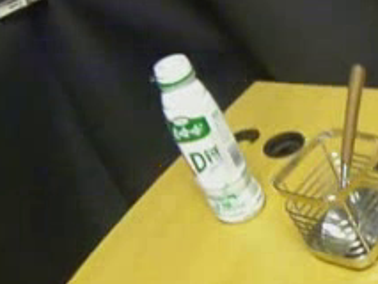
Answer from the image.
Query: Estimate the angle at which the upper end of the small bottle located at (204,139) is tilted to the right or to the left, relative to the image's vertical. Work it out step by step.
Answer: Ends: upper (169,56); lower (247,219)
Result: 26 degrees left
